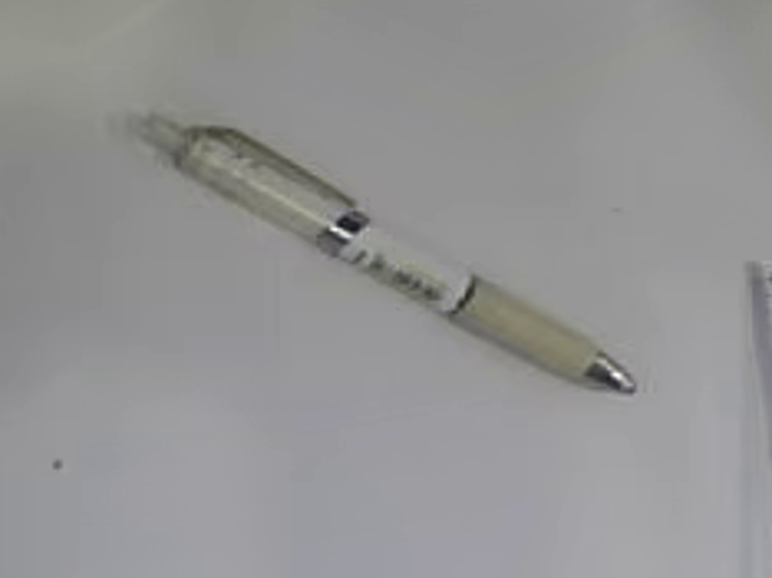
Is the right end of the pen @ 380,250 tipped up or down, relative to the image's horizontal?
Down

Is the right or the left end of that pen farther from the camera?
Right

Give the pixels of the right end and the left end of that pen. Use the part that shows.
633,393 and 139,113

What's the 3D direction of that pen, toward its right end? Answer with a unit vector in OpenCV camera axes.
[0.83, 0.50, 0.23]

